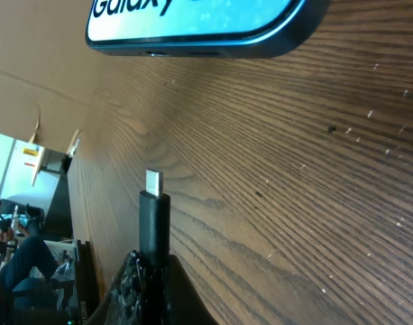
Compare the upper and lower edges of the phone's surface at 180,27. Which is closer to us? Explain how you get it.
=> Normal (right, down, forward): x=-0.62, y=-0.08, z=-0.78
Result: Lower
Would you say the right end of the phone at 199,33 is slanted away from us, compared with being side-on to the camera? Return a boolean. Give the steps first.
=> Ends: right 323,31; left 85,36
Axis, left to right (right, down, forward): x=0.75, y=0.29, z=-0.59
Result: False
